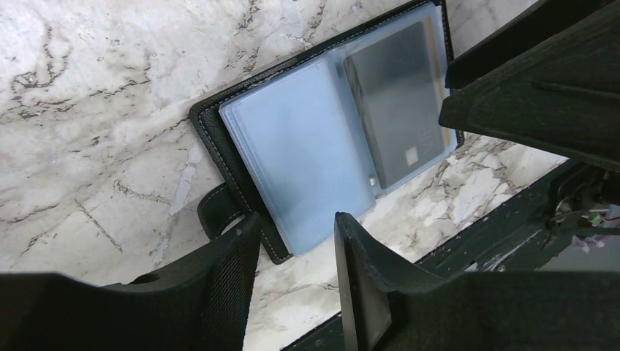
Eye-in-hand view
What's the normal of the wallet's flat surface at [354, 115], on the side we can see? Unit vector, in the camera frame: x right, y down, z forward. [0.44, 0.29, -0.85]
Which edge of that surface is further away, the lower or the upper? the lower edge
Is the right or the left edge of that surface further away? the right edge
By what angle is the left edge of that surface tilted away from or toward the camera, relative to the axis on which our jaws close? toward the camera by 26 degrees
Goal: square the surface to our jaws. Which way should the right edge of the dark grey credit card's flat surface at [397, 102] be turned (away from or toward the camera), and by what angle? turn it toward the camera by 26 degrees
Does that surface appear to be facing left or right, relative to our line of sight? right
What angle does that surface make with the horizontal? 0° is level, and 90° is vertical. 1 degree
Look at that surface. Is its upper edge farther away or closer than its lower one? closer
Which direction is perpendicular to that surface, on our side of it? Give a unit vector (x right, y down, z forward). [0.45, 0.30, -0.84]
